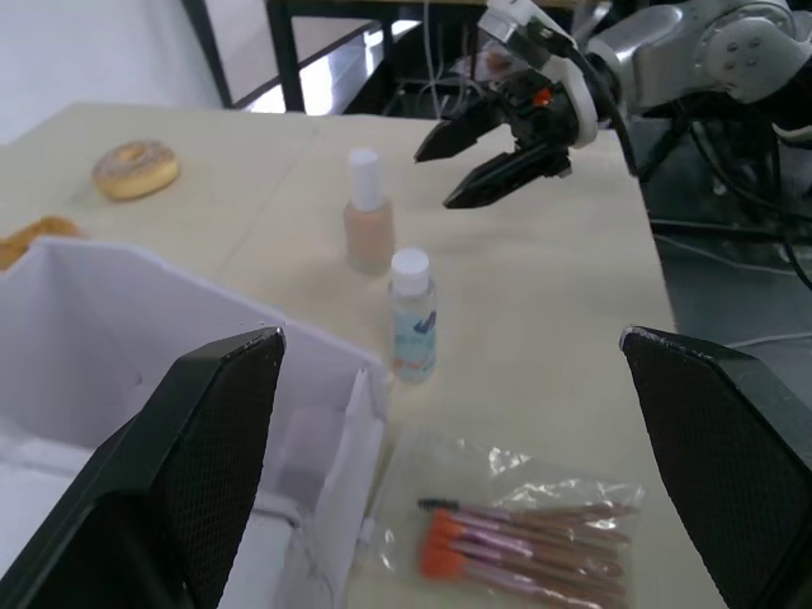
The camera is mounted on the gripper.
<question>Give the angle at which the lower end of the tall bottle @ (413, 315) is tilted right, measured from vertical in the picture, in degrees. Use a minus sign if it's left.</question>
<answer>2</answer>
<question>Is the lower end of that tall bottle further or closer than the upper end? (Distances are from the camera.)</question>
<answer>further</answer>
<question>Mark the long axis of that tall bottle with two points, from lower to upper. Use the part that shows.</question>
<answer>(415, 382) and (410, 247)</answer>
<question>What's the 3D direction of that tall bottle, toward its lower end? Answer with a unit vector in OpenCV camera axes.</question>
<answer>[0.04, 0.78, 0.62]</answer>
